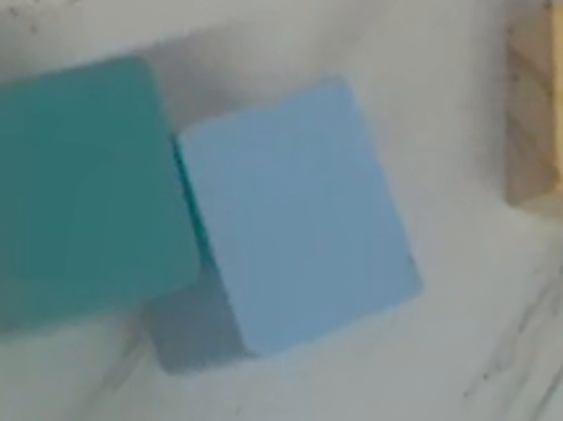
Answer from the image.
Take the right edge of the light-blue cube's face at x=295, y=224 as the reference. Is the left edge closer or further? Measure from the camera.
Closer
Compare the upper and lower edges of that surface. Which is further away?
Upper
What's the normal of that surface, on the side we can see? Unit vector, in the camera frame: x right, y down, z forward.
(0.41, -0.18, -0.89)
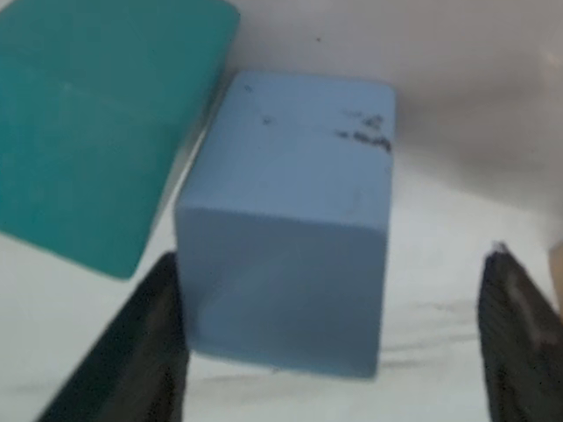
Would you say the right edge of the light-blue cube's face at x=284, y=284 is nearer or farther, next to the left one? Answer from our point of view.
Nearer
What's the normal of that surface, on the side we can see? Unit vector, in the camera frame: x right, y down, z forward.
(-0.17, 0.63, -0.76)
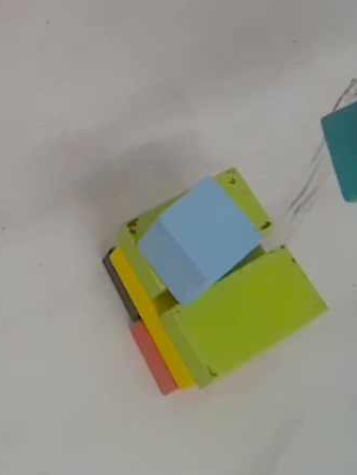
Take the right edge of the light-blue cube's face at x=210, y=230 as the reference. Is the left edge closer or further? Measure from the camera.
Closer
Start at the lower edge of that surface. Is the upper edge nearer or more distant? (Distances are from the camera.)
More distant
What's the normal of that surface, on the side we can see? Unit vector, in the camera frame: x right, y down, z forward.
(0.29, -0.35, -0.89)
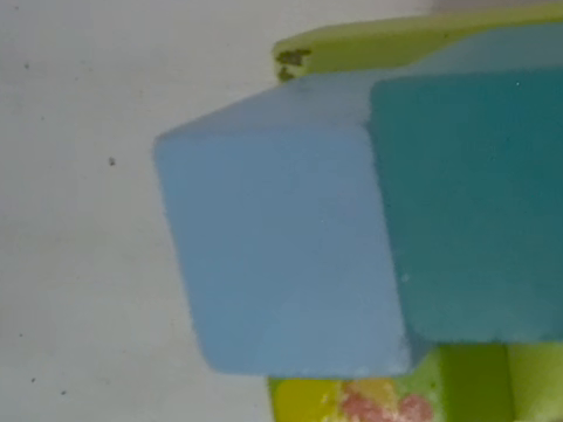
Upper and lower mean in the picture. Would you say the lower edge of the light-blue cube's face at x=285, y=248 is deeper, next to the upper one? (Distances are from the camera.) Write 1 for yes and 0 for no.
1
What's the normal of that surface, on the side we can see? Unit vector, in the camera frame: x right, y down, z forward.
(-0.58, 0.36, -0.73)
